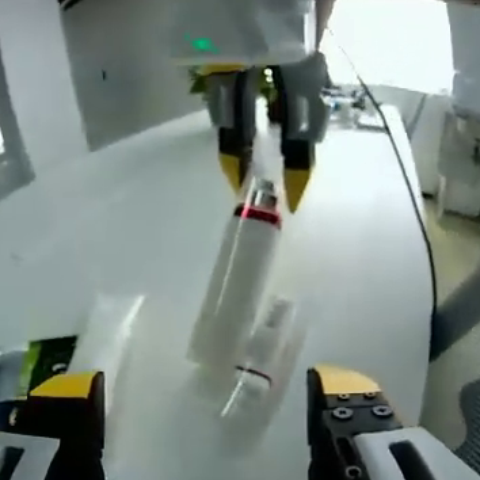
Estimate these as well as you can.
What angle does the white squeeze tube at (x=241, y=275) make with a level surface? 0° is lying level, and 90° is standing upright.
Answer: 34 degrees
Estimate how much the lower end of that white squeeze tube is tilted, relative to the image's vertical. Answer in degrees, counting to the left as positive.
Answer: 14
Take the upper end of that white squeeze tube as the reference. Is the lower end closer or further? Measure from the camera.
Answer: closer
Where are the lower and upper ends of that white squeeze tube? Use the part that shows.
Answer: (x=215, y=369) and (x=263, y=179)
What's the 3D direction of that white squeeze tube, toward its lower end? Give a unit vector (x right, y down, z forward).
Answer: [-0.23, 0.91, -0.34]
